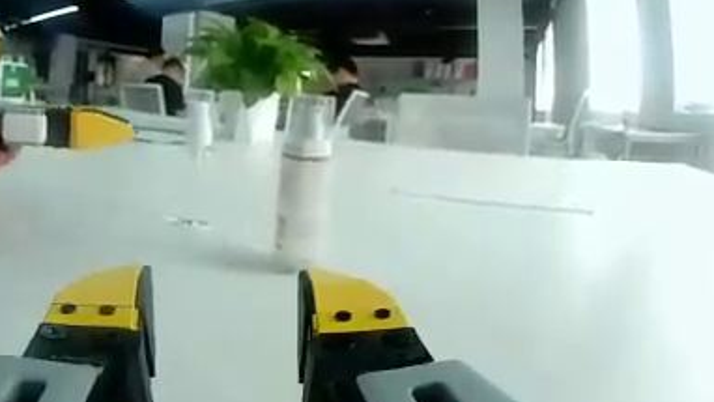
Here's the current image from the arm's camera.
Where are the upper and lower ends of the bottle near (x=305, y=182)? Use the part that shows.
(x=314, y=95) and (x=293, y=269)
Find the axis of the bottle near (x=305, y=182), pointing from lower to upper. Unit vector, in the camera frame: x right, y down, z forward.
(0.12, -0.97, -0.20)
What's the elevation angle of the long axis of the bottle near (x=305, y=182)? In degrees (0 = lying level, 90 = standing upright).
87 degrees
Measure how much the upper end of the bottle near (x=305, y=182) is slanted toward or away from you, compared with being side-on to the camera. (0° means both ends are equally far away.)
Toward by 10 degrees
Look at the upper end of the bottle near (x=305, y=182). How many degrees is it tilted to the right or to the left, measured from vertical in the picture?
Right by 7 degrees
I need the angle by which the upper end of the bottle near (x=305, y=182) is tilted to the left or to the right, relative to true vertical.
Right by 1 degree
